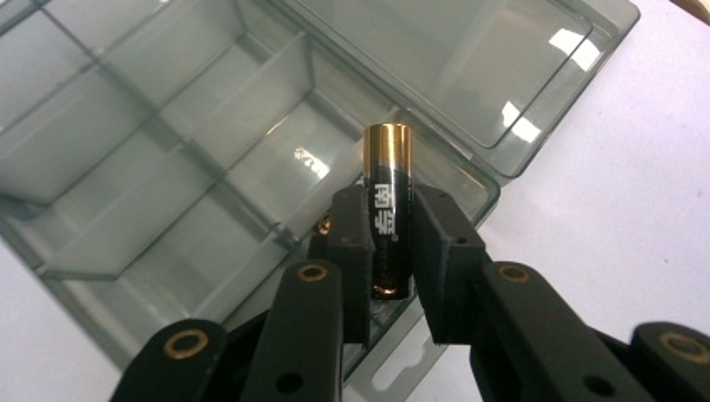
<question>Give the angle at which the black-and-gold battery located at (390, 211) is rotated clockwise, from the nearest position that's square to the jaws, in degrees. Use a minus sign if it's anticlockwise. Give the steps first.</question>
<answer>Ends: upper (387, 124); lower (392, 299)
Axis, lower to upper (right, down, forward): x=-0.03, y=-1.00, z=0.04
Fingers: x=-0.01, y=-0.31, z=0.95
Result: -2</answer>
